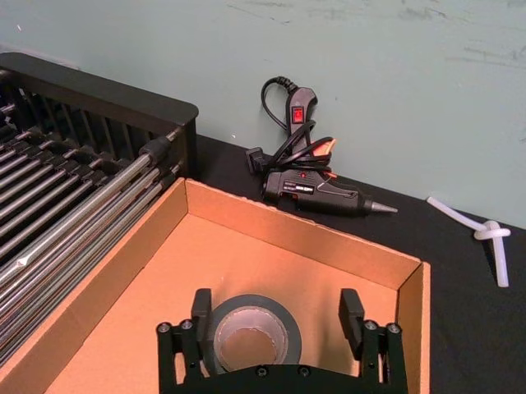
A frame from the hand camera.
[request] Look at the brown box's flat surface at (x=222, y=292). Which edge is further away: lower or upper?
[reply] upper
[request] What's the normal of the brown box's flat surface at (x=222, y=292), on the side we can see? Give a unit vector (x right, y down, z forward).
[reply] [0.08, -0.73, -0.68]
